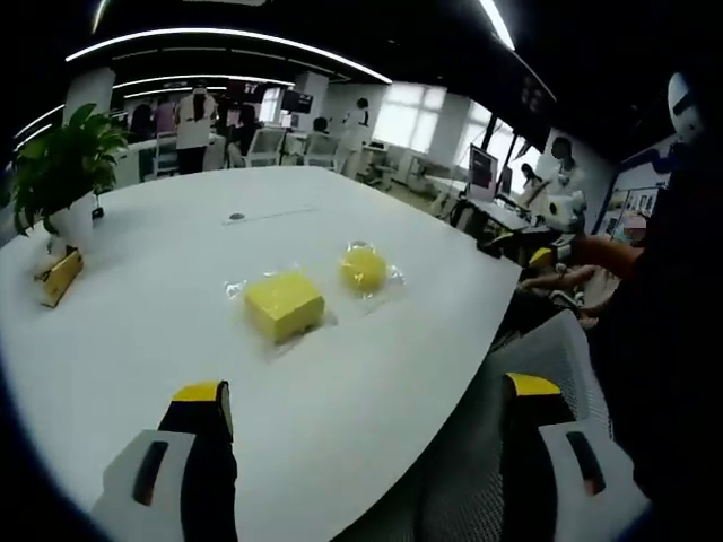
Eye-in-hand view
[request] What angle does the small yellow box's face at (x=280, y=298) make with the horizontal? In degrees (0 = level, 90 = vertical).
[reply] 1 deg
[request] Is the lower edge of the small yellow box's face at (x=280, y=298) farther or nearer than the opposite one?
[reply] Nearer
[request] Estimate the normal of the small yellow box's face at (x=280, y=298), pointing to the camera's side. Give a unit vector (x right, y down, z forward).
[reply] x=0.23, y=-0.83, z=-0.51
